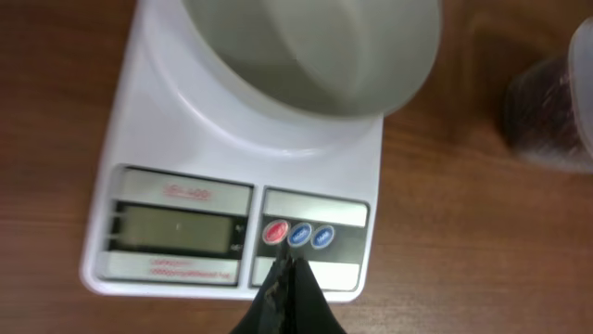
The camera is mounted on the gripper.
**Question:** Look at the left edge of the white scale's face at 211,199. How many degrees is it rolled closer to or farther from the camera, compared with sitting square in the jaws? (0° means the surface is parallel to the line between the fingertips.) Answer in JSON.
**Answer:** {"direction": "closer", "degrees": 19}

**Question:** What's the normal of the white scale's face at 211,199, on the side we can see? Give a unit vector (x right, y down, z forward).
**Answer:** x=0.32, y=-0.02, z=-0.95

